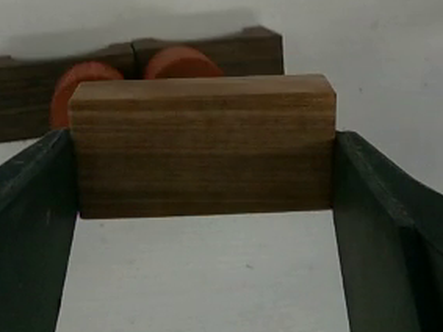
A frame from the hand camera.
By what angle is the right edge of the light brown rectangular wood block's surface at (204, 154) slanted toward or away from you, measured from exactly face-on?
Away from me by 3°
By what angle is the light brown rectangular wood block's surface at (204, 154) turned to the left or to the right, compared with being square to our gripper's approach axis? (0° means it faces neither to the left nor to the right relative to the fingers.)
To the right by 6°
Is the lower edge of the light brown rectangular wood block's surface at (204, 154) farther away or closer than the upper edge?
Farther away
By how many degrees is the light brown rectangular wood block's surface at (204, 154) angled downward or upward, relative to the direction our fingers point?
Upward by 35°
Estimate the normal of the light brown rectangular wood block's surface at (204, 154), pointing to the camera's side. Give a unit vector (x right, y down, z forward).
x=0.08, y=0.37, z=-0.93
